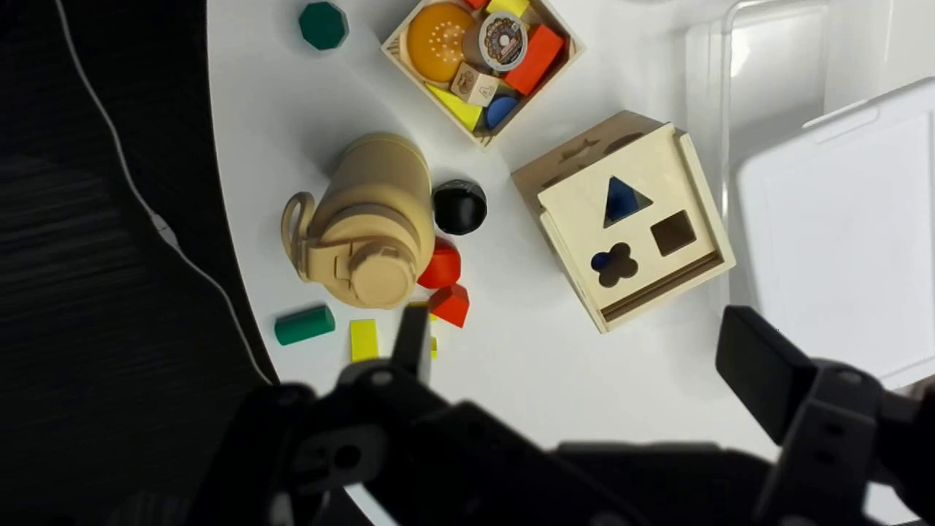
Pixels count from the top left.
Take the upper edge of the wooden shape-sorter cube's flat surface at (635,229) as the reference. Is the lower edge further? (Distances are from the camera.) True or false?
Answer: true
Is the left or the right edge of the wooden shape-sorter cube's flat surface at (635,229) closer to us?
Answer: the left edge
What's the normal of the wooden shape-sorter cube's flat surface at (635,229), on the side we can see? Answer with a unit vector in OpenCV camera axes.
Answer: [0.12, 0.37, -0.92]
